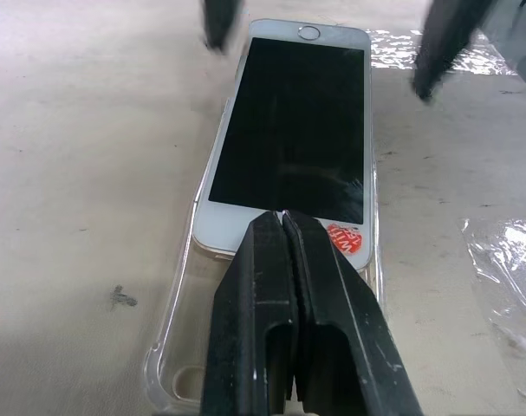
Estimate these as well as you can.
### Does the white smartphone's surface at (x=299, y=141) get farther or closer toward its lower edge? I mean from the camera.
Closer

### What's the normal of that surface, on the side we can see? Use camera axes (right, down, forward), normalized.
(0.04, -0.50, -0.86)

